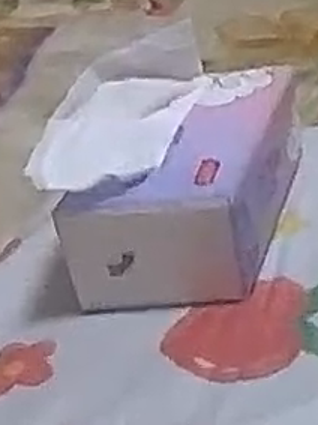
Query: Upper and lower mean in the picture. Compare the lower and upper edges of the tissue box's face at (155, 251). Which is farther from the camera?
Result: The lower edge.
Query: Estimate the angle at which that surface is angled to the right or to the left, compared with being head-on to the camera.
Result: 18° to the left.
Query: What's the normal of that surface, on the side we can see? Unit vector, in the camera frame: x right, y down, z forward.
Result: [-0.28, 0.44, -0.85]
